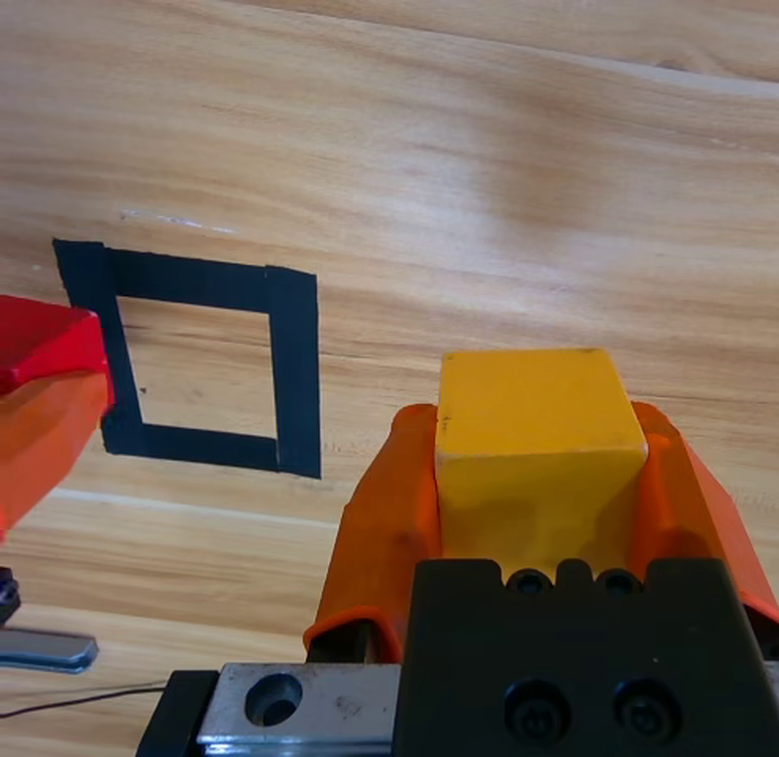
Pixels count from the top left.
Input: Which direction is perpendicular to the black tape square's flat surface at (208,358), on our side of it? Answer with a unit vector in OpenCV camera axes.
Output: (-0.20, 0.50, -0.84)
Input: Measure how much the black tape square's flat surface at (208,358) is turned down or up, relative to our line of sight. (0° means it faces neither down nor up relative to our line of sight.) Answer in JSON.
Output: {"direction": "down", "degrees": 31}
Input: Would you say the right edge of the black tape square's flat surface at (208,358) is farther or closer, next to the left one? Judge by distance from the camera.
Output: closer
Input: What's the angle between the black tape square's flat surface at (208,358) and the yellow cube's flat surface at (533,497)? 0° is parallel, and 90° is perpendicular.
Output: 4 degrees
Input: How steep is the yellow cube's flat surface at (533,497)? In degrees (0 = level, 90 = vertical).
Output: 4 degrees
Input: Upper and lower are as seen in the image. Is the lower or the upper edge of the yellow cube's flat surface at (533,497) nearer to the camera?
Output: the upper edge
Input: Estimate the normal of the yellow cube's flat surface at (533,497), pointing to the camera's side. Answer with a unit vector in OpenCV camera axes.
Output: (-0.12, 0.50, -0.86)
